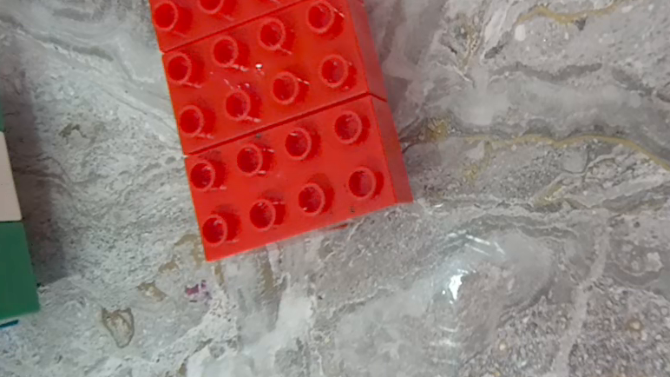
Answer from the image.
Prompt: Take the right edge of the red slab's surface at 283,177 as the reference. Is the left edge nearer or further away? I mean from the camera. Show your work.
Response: Normal (right, down, forward): (-0.37, -0.06, -0.93)
Result: Further away

